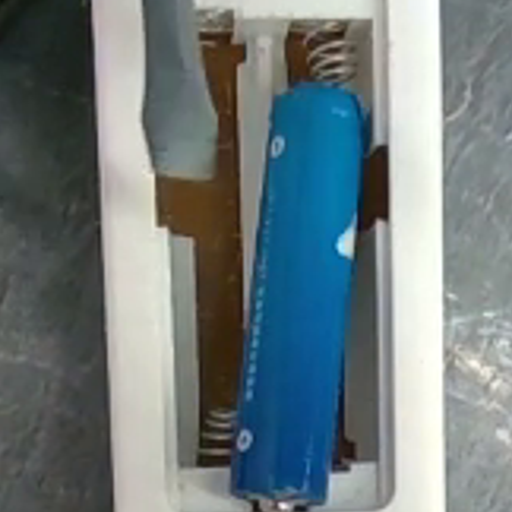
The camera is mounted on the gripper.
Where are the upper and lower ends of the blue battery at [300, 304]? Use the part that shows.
[318, 83] and [284, 511]
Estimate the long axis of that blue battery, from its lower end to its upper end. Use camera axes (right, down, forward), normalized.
(0.08, -0.98, 0.20)
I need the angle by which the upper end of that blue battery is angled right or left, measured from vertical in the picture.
Right by 5°
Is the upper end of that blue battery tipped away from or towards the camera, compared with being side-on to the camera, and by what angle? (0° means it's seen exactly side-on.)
Away from the camera by 10°
